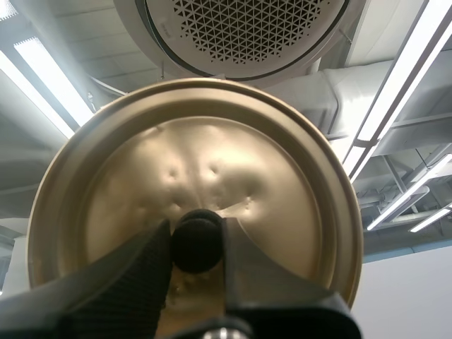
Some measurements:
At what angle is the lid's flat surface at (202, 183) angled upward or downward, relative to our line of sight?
Upward by 1 degree
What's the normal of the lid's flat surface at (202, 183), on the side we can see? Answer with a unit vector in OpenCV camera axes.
x=0.01, y=-0.07, z=-1.00
